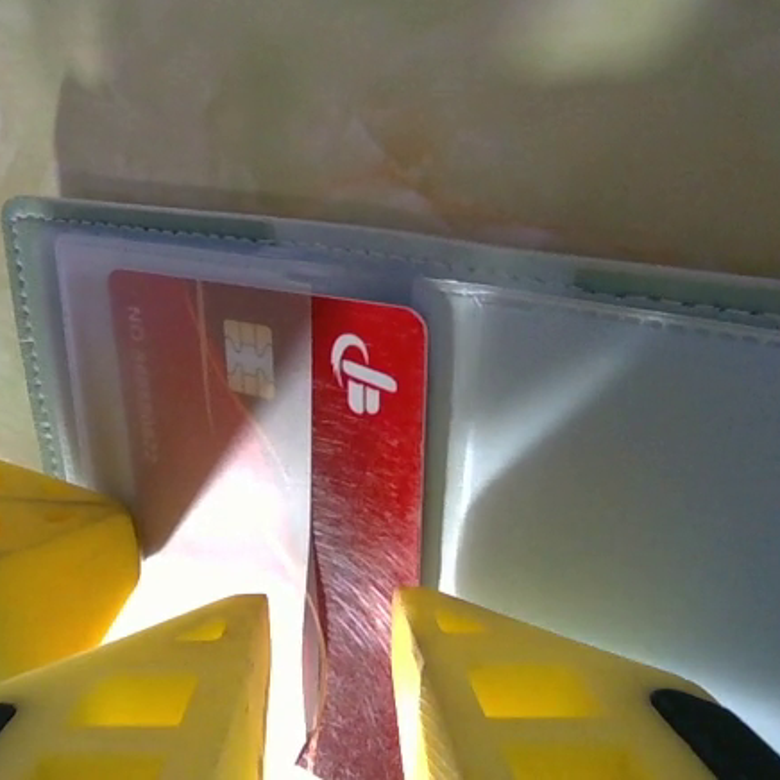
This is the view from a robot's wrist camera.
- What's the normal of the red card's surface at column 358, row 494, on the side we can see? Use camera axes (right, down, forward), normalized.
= (-0.40, 0.34, -0.85)
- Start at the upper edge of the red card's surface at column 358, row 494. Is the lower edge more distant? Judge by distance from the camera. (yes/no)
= yes
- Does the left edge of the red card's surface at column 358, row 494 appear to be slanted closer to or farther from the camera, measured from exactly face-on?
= farther
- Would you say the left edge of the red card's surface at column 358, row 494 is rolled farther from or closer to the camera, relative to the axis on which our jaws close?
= farther
